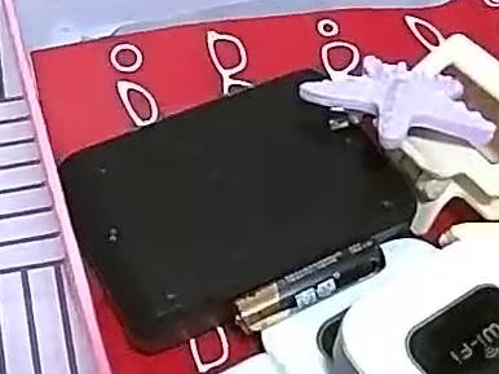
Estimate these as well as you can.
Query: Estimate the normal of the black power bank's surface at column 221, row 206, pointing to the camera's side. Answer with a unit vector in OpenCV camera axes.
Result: (0.00, -0.55, -0.83)
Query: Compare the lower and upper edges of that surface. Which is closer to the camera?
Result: Lower.
